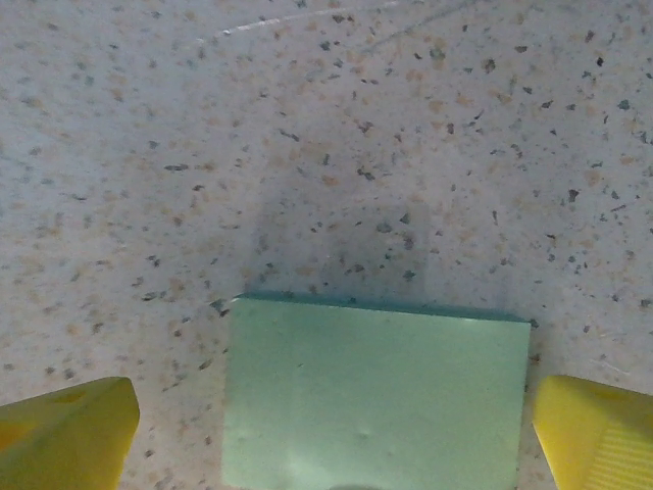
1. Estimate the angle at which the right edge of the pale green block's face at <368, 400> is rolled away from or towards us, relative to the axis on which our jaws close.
towards by 5°
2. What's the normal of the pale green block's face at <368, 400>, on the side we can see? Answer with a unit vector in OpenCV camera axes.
[-0.10, 0.00, -1.00]
